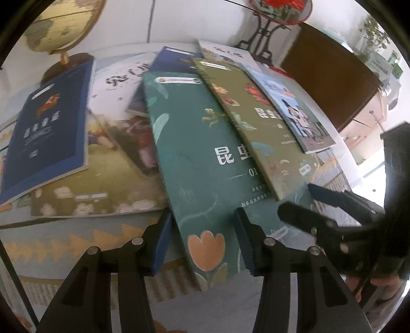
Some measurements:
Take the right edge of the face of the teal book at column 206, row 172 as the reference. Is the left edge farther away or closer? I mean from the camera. Closer.
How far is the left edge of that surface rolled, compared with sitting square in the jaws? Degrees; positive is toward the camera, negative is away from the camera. 17
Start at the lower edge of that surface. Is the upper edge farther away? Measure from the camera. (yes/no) Yes.
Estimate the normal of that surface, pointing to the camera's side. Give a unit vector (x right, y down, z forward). x=0.32, y=-0.39, z=-0.86
